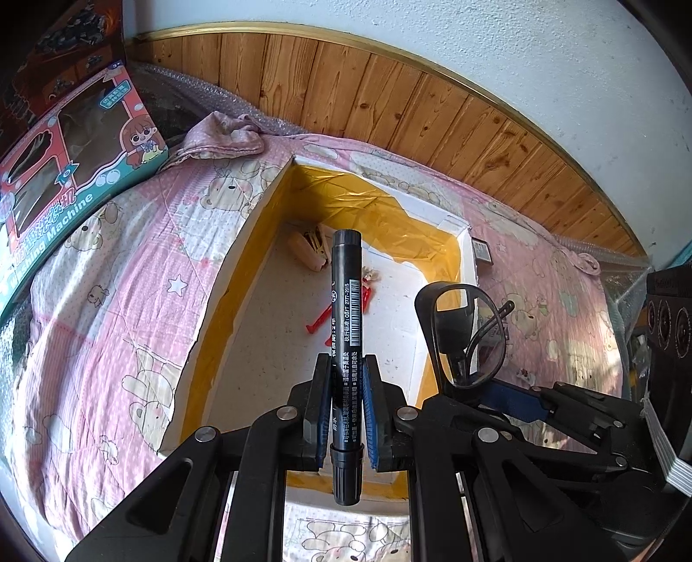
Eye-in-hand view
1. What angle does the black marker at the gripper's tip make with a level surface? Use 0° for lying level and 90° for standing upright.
16 deg
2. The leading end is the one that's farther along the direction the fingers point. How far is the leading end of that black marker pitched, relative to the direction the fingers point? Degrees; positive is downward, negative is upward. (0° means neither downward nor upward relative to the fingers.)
-65
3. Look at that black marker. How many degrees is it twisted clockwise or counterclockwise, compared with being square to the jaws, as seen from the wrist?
CCW by 1 deg
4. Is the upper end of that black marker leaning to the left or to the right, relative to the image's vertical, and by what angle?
left by 1 deg
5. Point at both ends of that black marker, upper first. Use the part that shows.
(345, 229) and (348, 505)
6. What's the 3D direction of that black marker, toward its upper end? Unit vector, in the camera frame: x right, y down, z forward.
[-0.01, -0.98, 0.20]
